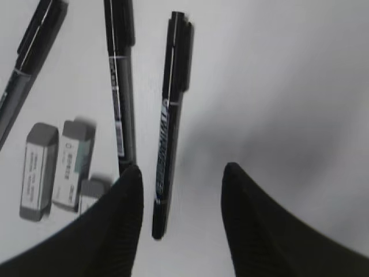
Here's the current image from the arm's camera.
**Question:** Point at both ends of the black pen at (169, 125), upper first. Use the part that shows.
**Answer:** (181, 12) and (158, 239)

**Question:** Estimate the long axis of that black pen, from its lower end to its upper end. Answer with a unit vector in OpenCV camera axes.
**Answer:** x=0.11, y=-0.95, z=-0.28

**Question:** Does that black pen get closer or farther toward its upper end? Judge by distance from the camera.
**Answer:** Closer.

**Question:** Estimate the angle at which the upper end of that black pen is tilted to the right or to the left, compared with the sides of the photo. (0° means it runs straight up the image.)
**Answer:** 6° to the right.

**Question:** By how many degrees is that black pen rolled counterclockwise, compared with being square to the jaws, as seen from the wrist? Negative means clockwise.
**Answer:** -6

